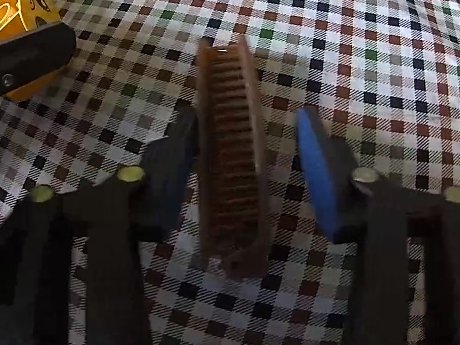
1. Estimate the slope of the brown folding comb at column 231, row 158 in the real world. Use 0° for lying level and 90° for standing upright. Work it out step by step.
Ends: upper column 231, row 37; lower column 233, row 278
Axis, lower to upper (right, down, forward): x=0.00, y=-0.95, z=0.32
Up: x=-0.06, y=-0.23, z=-0.97
Result: 5 degrees.
